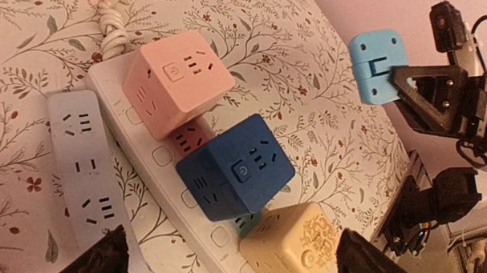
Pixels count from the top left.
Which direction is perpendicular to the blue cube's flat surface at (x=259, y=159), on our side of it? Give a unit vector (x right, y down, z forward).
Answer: x=0.55, y=-0.34, z=-0.76
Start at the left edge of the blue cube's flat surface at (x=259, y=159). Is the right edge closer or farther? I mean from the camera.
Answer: Farther.
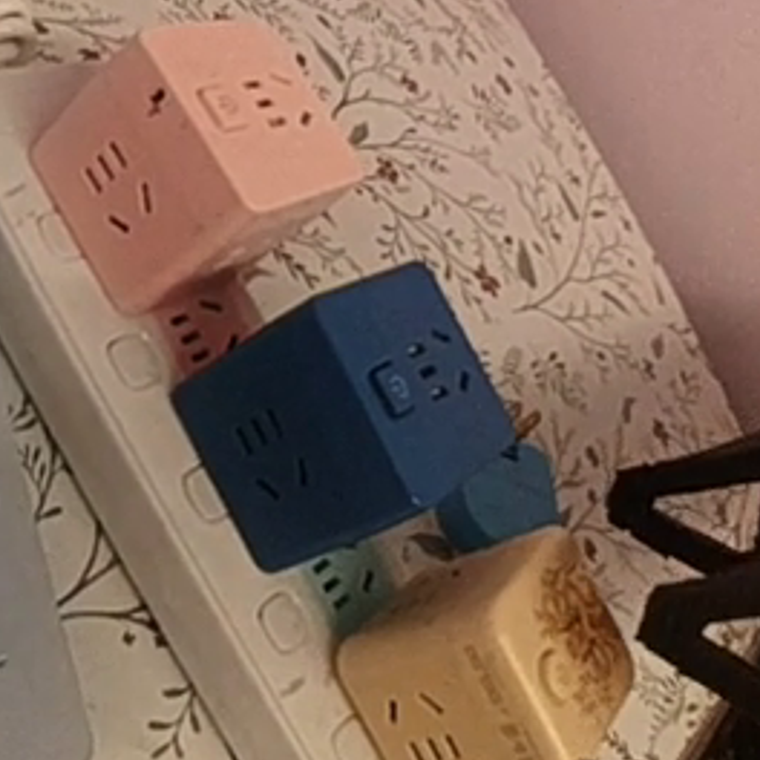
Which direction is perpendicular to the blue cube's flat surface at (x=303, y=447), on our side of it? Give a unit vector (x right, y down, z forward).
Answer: x=-0.50, y=0.27, z=-0.83
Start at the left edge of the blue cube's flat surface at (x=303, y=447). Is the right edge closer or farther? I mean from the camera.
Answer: Closer.
